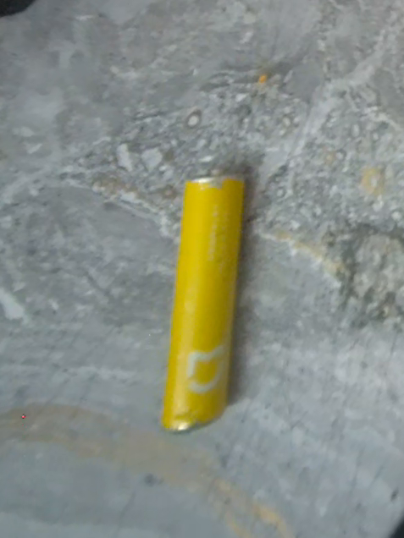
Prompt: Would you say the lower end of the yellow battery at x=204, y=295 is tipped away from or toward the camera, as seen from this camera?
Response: away from the camera

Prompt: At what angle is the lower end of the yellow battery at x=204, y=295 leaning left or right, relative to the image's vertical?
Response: left by 6 degrees

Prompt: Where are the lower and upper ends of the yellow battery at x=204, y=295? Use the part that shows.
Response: x=190, y=428 and x=216, y=177

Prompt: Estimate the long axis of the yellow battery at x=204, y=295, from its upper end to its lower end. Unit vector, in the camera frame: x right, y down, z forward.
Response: (0.01, 0.98, 0.19)

